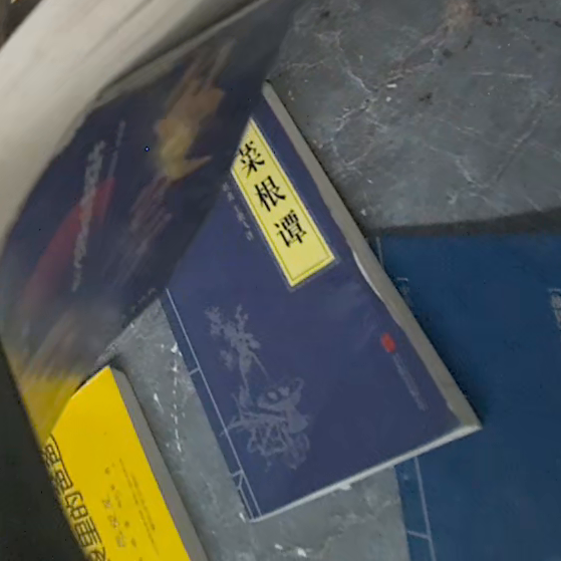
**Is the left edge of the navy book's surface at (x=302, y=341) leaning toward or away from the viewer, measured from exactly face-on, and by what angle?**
away by 35°

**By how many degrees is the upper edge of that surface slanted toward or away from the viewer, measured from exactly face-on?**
0°

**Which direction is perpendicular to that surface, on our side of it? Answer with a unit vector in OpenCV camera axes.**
(-0.58, -0.04, -0.81)

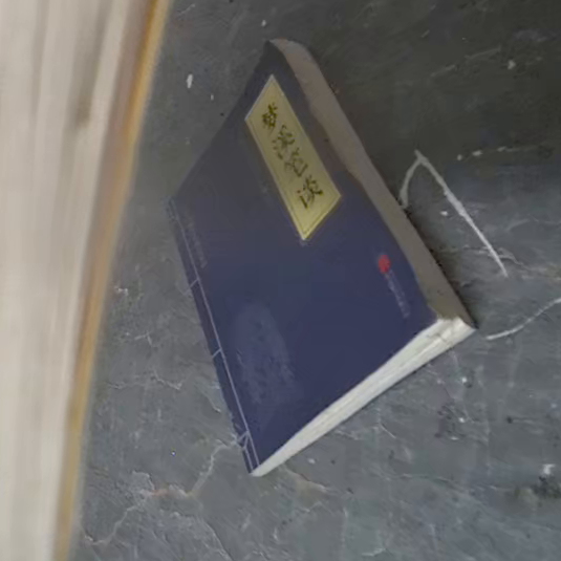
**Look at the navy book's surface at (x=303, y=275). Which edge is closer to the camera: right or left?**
right

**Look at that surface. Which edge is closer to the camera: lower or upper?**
lower

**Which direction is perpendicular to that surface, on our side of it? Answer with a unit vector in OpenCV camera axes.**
(-0.79, -0.16, -0.60)

